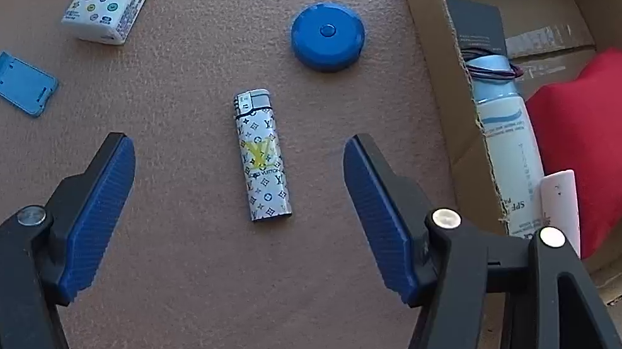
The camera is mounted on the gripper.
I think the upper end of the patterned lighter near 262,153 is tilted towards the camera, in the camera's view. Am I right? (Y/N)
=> N
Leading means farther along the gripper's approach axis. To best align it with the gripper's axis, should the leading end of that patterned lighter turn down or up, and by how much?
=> turn it 40 degrees down
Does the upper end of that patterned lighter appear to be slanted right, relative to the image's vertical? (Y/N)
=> N
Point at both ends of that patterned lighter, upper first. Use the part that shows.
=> 251,89 and 272,217
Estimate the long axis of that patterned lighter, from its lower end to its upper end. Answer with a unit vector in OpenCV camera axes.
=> (-0.20, -0.95, 0.23)
